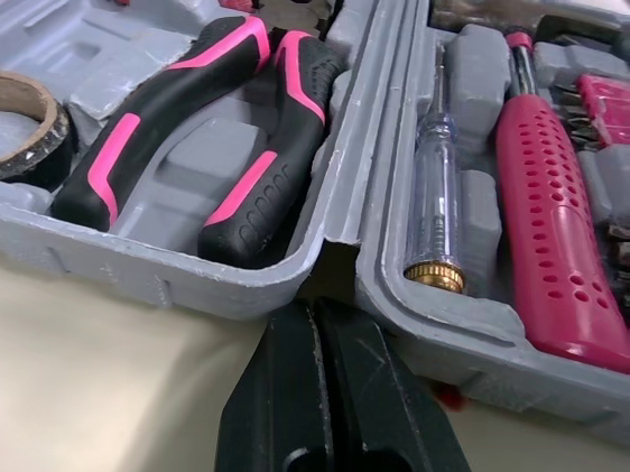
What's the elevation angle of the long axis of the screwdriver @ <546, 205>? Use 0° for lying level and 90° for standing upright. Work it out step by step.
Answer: Ends: upper <510, 34>; lower <581, 374>
Axis, lower to upper (right, down, forward): x=0.19, y=-0.69, z=0.70
Up: x=0.15, y=-0.60, z=-0.78
Result: 6°
